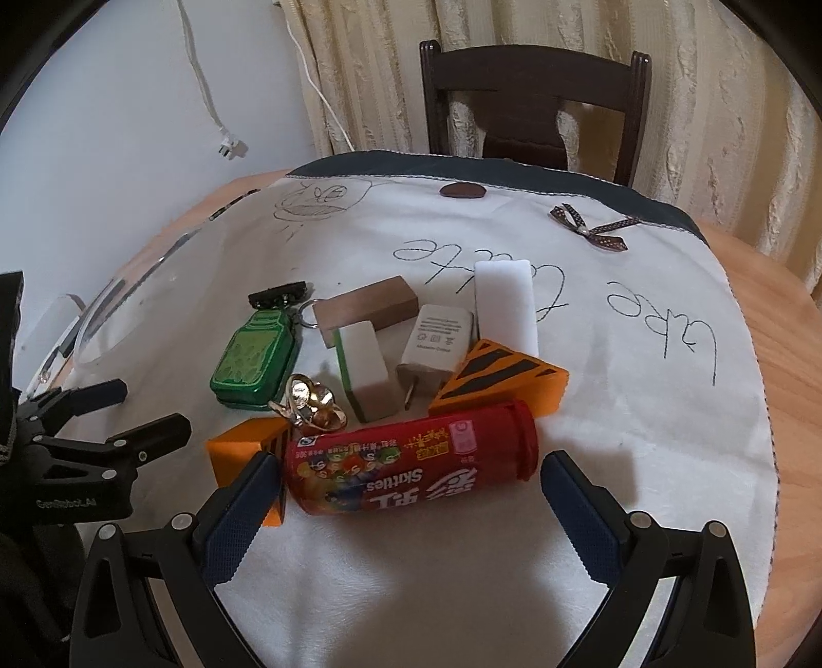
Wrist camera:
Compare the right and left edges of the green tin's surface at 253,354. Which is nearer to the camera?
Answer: right
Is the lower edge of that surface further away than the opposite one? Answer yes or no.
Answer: no
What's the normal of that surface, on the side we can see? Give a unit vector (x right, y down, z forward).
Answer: (-0.09, -0.70, -0.71)
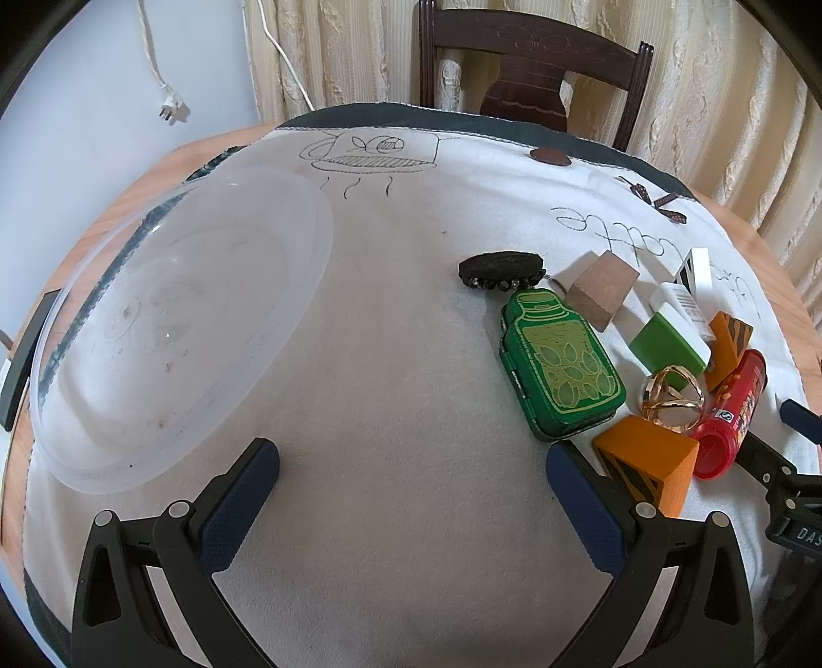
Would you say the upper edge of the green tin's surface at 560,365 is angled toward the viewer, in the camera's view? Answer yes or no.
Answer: no
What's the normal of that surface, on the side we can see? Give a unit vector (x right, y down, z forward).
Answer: (0.02, -0.60, -0.80)
